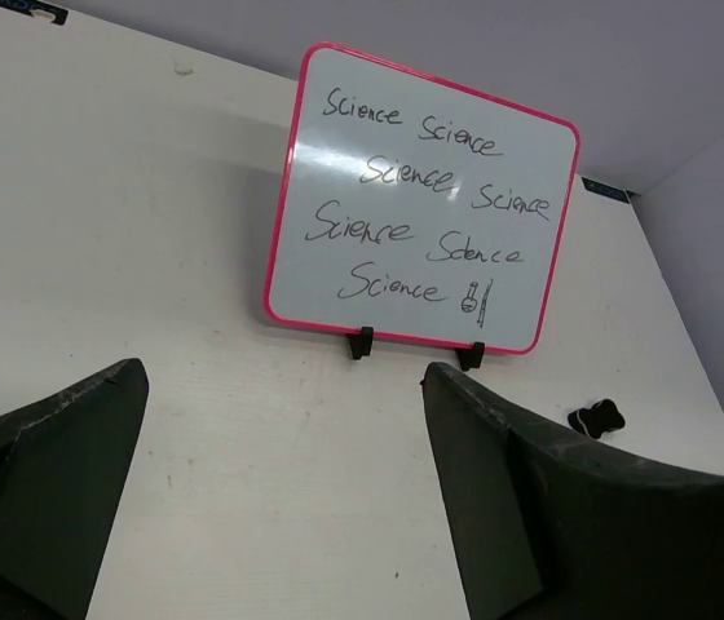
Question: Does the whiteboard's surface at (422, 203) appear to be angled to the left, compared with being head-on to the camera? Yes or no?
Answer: no

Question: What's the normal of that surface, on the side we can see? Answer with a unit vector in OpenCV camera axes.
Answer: [0.41, 0.14, -0.90]

